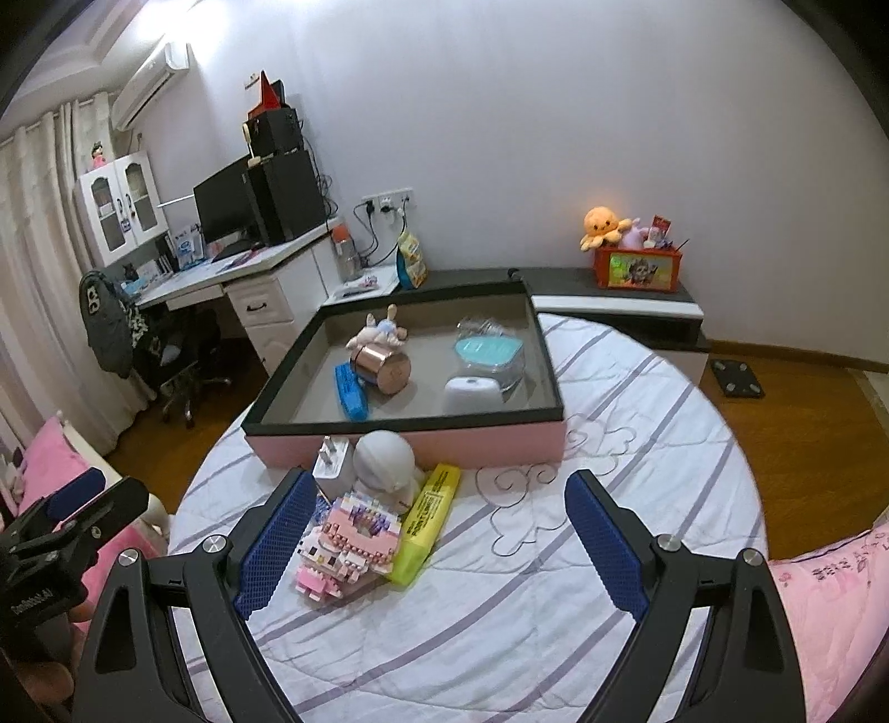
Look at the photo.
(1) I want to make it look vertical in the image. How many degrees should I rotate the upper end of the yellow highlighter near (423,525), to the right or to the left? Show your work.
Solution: Ends: upper (449,463); lower (397,586)
Result: turn it 23 deg to the left
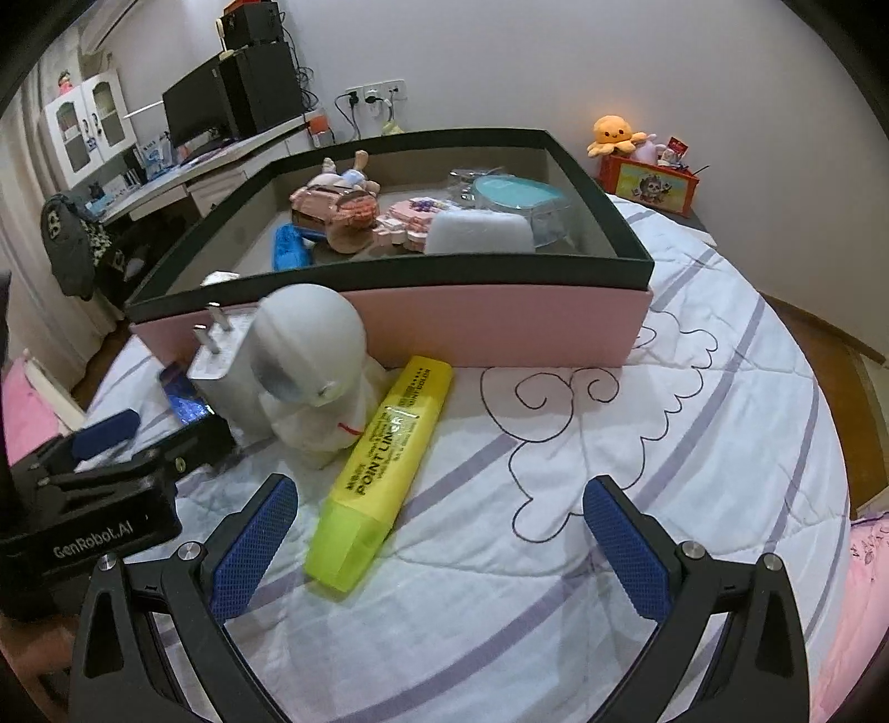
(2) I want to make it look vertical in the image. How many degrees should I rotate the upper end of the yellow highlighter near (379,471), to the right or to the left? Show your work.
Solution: Ends: upper (435,358); lower (325,584)
Result: turn it 26 deg to the left
